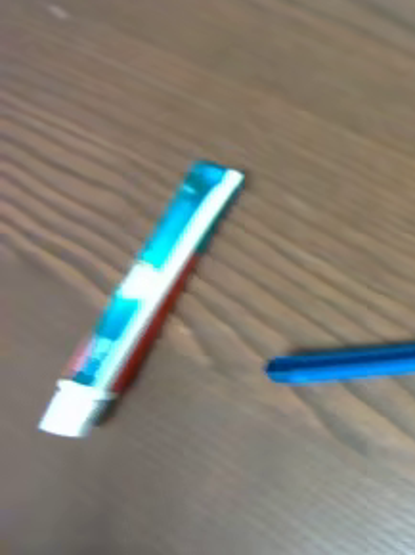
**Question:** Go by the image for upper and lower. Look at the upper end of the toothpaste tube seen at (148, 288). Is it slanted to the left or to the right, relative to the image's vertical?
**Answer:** to the right

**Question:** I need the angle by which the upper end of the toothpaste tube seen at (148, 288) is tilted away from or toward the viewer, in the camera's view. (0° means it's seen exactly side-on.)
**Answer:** away from the viewer by 1°

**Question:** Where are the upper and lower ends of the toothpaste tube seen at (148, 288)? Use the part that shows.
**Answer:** (220, 163) and (61, 435)

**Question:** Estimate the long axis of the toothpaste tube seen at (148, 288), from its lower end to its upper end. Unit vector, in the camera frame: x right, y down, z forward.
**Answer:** [0.41, -0.91, 0.05]

